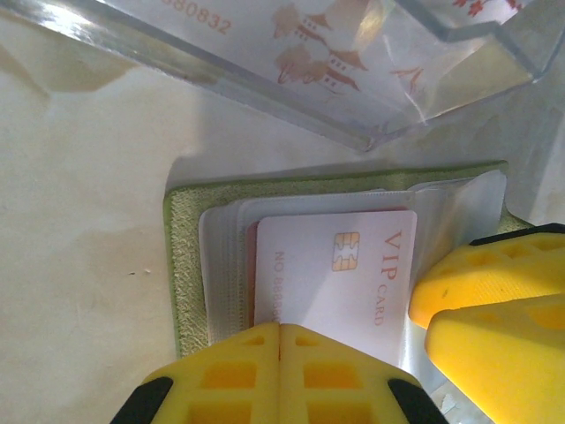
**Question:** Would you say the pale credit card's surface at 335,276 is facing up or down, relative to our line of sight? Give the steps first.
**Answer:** Normal (right, down, forward): x=0.45, y=0.21, z=-0.87
Result: Down

